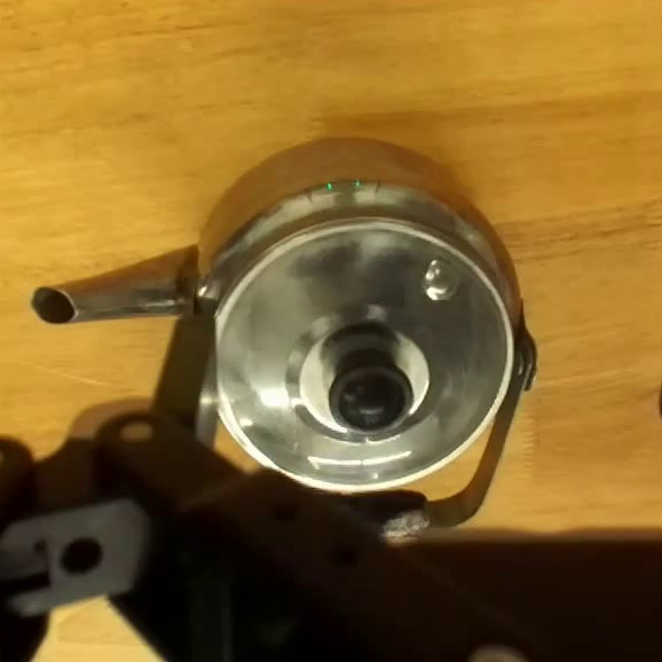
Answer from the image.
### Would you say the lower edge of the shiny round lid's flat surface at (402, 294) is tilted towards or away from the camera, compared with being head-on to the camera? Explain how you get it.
Normal (right, down, forward): x=0.04, y=0.38, z=-0.92
Result: away

